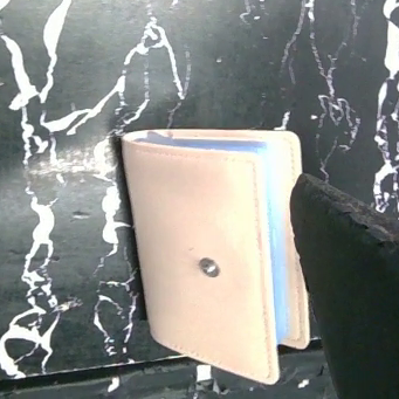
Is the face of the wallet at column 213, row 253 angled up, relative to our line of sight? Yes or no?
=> No.
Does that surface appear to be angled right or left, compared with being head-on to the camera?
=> Left.
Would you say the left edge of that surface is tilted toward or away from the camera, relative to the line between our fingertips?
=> Away.
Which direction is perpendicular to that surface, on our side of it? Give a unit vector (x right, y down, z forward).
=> x=-0.60, y=0.35, z=-0.72
